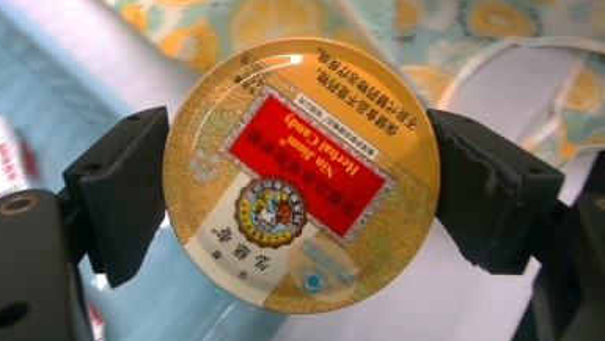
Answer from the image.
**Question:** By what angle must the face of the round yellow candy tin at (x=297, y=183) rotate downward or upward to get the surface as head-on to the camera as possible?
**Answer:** turn it upward by 5 degrees

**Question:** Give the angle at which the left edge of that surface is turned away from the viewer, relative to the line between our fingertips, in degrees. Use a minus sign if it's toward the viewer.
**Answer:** 1

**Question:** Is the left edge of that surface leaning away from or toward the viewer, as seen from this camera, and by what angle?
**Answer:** toward the viewer by 3 degrees

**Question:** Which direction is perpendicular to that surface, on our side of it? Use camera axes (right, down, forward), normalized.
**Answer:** x=0.06, y=0.05, z=-1.00

